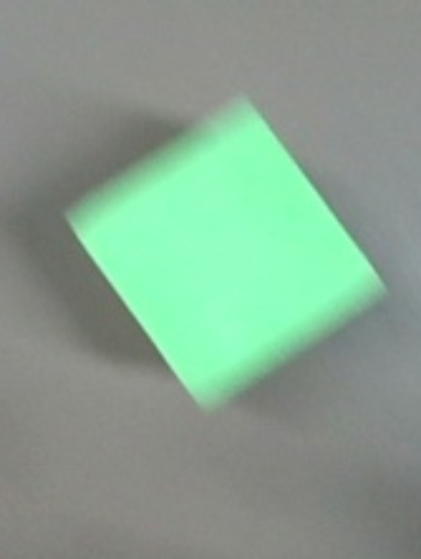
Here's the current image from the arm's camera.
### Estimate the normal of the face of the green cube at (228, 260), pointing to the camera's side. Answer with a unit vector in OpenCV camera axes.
[0.11, 0.05, -0.99]

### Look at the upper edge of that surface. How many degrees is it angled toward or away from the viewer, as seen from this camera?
2 degrees toward

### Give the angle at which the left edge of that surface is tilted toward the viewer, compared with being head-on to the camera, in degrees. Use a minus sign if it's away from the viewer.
7

